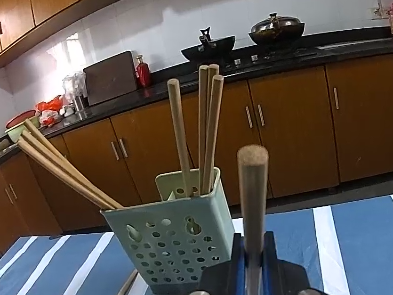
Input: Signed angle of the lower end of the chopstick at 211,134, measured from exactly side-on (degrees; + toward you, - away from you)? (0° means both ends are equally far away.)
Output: -41
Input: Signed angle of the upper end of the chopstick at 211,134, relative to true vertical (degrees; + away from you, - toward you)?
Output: -25
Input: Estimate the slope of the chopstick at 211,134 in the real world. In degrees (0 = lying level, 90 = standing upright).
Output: 61°.
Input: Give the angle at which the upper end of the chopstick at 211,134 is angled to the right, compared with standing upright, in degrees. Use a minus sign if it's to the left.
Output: 17
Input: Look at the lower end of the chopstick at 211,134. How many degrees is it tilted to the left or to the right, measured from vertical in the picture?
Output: Left by 6°.
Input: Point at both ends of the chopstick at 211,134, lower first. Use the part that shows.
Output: 206,194 and 218,74
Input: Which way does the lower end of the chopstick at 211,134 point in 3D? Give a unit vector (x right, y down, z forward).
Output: x=-0.04, y=0.75, z=0.66
